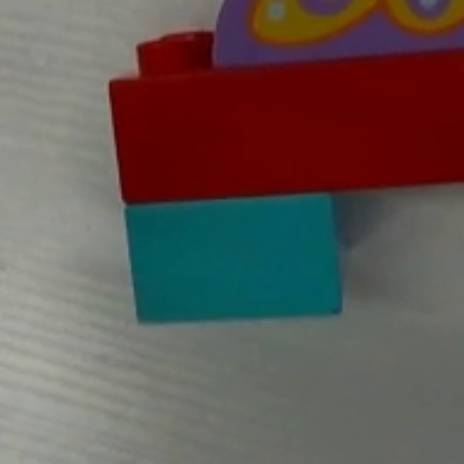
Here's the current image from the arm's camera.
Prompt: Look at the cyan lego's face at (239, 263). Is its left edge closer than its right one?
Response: no

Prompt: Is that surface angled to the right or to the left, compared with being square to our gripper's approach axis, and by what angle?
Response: left by 8°

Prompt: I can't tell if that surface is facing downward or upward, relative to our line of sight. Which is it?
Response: down

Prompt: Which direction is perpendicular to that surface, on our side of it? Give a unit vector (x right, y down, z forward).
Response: [-0.16, 0.29, -0.94]

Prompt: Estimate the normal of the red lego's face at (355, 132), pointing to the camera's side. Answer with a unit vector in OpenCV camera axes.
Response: [-0.13, 0.29, -0.95]

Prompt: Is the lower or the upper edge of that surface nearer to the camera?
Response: upper

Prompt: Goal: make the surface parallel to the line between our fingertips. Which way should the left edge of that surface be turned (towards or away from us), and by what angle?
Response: turn it towards us by 5°

